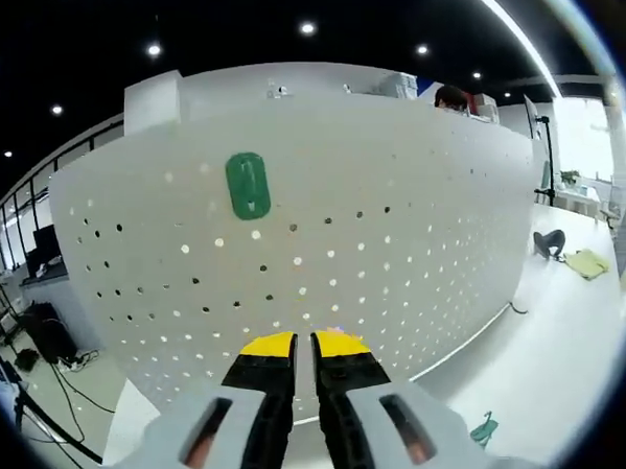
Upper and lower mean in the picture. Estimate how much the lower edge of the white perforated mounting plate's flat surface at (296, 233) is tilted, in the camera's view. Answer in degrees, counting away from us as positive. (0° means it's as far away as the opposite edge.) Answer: 15
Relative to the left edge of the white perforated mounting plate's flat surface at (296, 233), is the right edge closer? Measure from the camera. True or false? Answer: false
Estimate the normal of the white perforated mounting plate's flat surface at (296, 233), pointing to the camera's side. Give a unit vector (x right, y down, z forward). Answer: x=0.28, y=0.26, z=-0.92
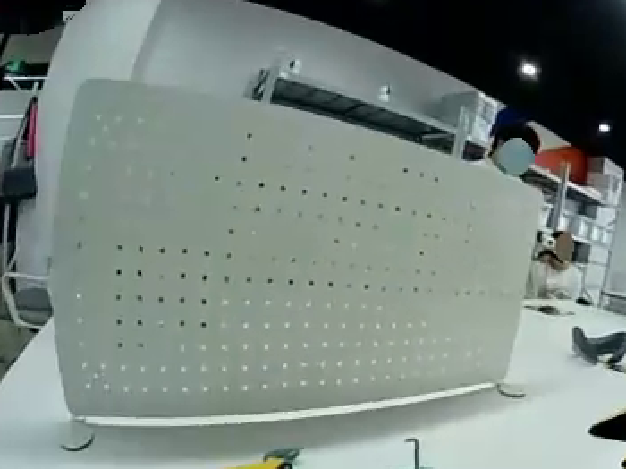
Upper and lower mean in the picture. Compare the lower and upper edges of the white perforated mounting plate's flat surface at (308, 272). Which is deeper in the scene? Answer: the lower edge
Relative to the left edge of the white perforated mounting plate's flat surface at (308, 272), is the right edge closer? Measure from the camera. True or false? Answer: false
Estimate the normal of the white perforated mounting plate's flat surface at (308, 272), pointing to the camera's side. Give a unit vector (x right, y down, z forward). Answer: x=0.32, y=0.11, z=-0.94
